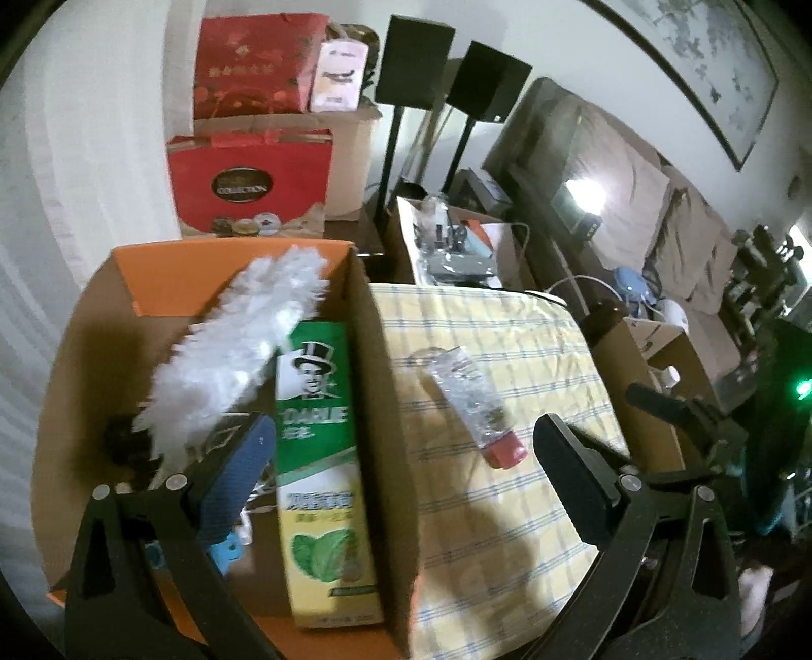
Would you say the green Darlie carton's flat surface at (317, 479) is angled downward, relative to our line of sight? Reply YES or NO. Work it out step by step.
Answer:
Normal (right, down, forward): [0.19, -0.58, -0.79]
Result: NO
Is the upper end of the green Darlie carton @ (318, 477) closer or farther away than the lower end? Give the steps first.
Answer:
Ends: upper (312, 321); lower (342, 627)
Axis, lower to upper (right, down, forward): [-0.17, -0.81, 0.56]
Result: farther away
